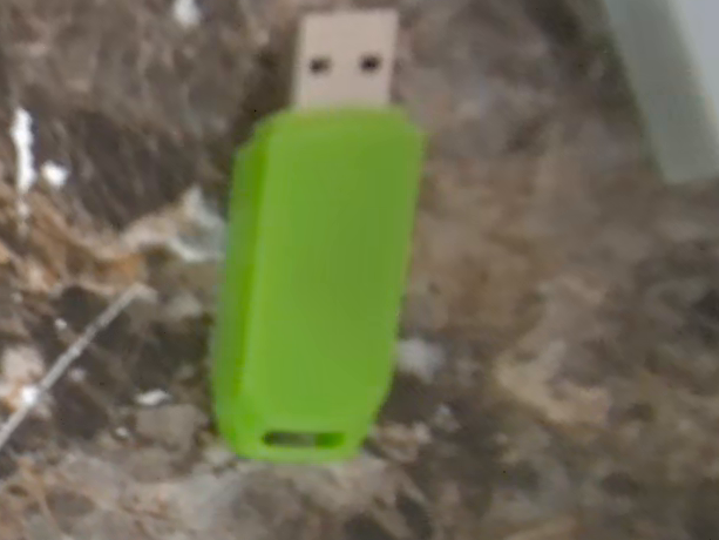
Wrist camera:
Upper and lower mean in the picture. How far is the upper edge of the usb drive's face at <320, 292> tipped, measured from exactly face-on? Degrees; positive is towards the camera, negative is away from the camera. -4
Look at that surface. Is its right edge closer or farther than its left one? Farther
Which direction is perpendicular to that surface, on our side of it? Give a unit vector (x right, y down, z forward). (0.54, -0.08, -0.84)
